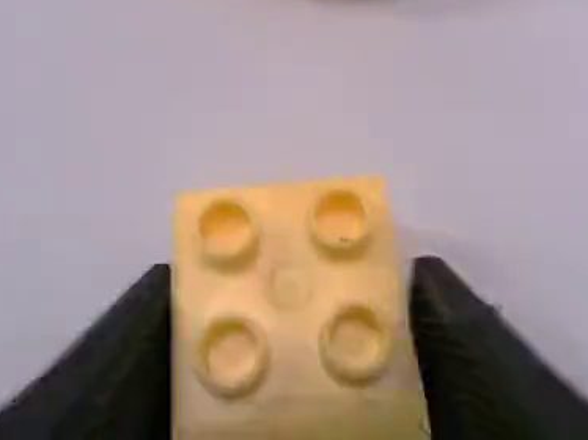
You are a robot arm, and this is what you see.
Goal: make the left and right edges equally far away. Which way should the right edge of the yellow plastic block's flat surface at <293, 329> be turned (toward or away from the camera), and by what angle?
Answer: Turn it 2 deg toward the camera.
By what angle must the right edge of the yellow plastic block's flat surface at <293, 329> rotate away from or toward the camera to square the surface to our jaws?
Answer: Turn it 3 deg toward the camera.
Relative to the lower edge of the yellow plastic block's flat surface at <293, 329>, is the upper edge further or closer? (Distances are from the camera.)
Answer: Further.
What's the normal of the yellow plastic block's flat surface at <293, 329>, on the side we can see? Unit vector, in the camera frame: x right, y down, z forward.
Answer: x=0.04, y=-0.31, z=-0.95
